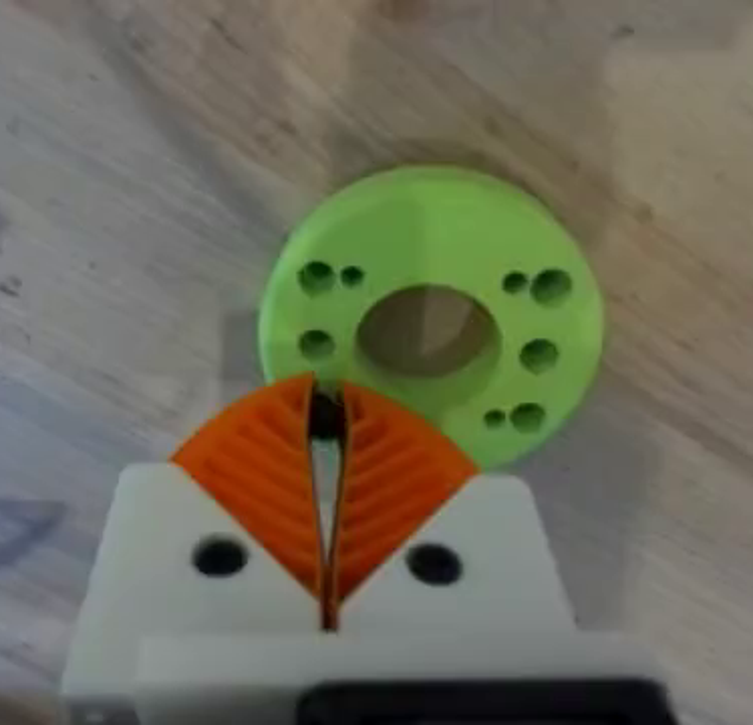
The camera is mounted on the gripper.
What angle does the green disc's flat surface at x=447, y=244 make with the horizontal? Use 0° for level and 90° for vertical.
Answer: 2°
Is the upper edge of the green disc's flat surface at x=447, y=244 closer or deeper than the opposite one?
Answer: Closer
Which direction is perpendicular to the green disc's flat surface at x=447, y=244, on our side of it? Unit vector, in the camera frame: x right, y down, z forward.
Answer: [-0.02, 0.47, -0.88]
